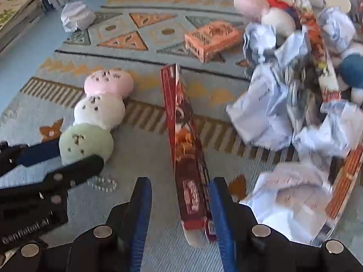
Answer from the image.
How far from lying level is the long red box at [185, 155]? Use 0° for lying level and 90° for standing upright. 2°
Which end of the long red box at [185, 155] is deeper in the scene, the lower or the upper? upper
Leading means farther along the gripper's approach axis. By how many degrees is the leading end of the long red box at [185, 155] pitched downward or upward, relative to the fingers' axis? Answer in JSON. {"direction": "up", "degrees": 37}
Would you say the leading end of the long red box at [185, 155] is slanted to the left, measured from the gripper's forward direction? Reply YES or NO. YES
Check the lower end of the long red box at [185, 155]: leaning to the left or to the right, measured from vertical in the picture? right
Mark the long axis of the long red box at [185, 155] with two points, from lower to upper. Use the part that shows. [203, 245] and [168, 65]
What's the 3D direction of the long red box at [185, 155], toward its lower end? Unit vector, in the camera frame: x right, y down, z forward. (0.16, 0.81, -0.57)
